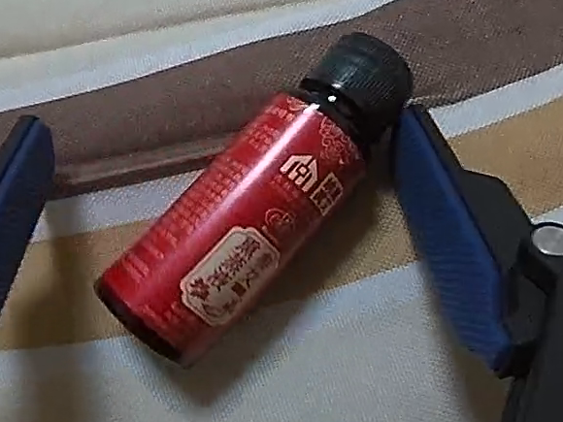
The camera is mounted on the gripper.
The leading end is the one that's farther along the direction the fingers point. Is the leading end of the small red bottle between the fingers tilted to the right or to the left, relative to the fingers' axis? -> right
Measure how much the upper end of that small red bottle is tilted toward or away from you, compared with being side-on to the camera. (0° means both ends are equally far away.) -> away by 13 degrees
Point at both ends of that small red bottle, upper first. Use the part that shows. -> 394,48 and 130,333
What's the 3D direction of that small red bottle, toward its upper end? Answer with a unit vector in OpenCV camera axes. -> [0.65, -0.74, 0.20]
